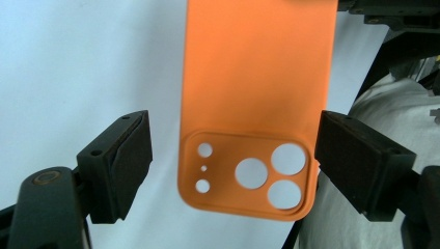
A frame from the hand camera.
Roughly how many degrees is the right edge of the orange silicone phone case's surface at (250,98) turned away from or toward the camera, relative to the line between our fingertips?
4° toward the camera
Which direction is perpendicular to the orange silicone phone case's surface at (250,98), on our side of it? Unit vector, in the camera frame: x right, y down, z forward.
(-0.06, 0.10, -0.99)
